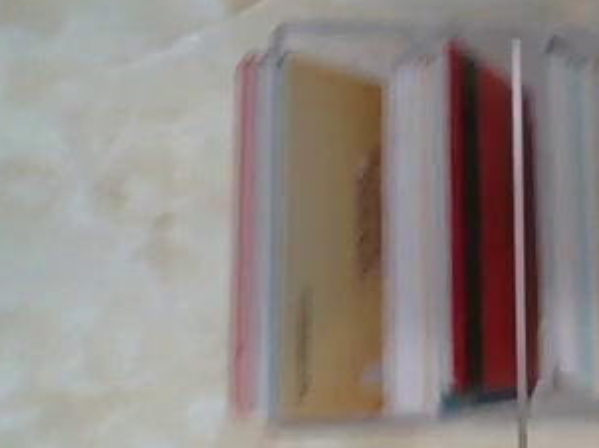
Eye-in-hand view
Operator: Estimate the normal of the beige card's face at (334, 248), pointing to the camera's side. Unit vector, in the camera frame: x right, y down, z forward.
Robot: [0.61, -0.15, -0.78]
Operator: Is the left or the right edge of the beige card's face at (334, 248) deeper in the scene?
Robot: right
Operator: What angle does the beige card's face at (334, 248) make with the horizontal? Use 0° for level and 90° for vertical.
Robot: 57°
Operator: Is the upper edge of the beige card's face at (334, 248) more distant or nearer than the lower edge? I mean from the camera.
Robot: more distant
